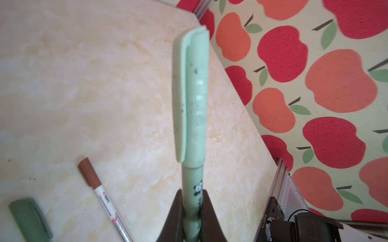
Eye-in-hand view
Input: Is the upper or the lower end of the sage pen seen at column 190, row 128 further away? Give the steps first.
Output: Ends: upper column 189, row 26; lower column 192, row 241
Axis, lower to upper (right, down, forward): [-0.01, -0.94, -0.34]
Result: Lower.
